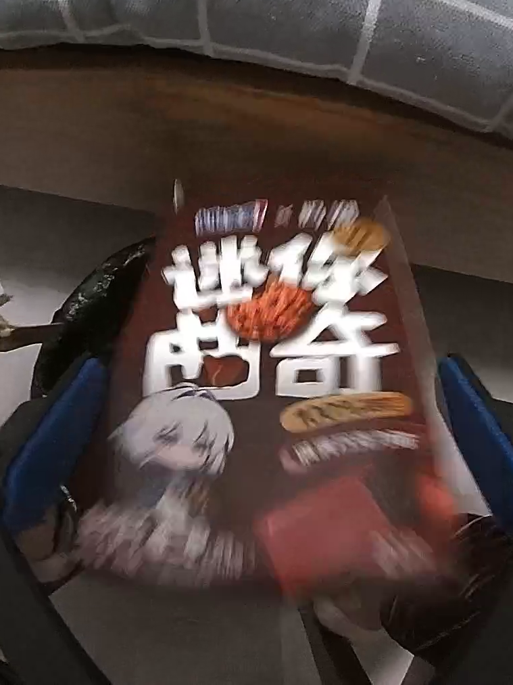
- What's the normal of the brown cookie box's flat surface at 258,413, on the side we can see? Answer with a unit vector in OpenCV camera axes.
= [-0.09, -0.55, -0.83]
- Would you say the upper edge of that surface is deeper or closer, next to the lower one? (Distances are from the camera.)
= Deeper.
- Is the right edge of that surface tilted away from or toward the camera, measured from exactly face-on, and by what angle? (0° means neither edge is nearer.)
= 6 degrees toward.
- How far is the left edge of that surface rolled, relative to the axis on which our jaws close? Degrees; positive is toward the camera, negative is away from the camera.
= -4
